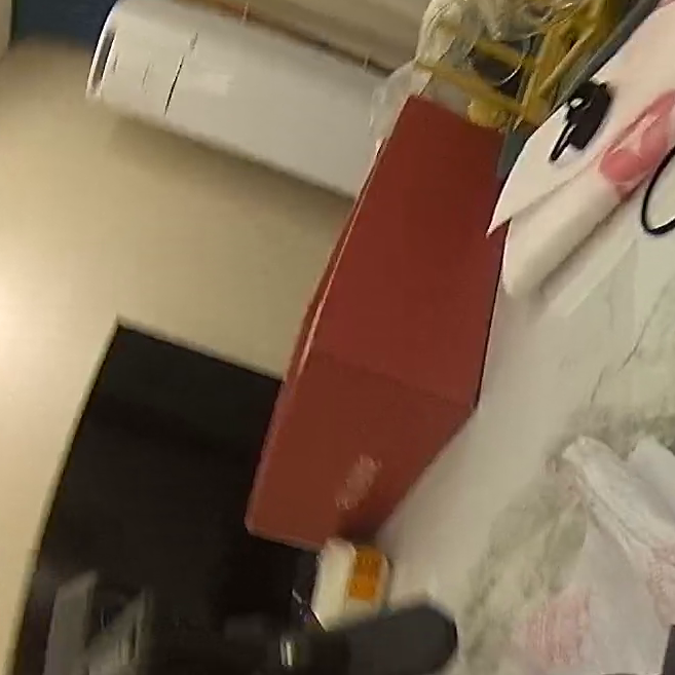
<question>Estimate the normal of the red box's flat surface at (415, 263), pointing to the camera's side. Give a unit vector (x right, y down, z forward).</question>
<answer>[0.26, -0.54, -0.80]</answer>
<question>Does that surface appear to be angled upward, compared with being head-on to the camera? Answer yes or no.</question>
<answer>Yes.</answer>
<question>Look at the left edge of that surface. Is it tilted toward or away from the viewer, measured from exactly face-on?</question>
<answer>Toward the viewer.</answer>
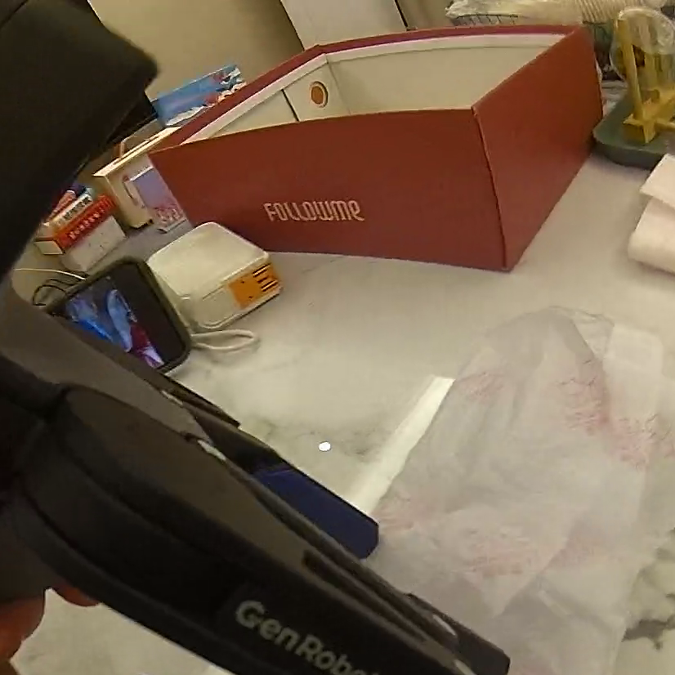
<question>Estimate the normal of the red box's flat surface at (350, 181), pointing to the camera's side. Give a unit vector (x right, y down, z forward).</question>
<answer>[-0.53, 0.63, -0.56]</answer>
